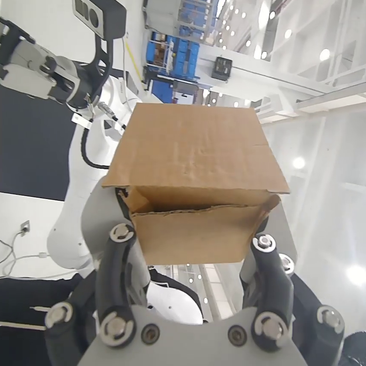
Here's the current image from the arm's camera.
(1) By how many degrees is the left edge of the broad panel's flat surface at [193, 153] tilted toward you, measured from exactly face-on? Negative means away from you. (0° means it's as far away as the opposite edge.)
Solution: 3
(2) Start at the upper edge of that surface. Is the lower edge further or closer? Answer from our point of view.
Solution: Closer
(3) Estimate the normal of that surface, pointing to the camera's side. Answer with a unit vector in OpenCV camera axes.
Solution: x=0.00, y=-0.67, z=-0.74
